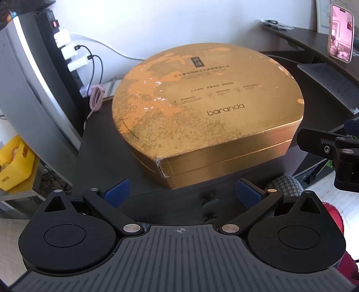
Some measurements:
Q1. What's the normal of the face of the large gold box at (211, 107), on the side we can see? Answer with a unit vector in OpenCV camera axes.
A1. x=-0.15, y=-0.55, z=-0.82

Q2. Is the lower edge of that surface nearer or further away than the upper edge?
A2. Nearer

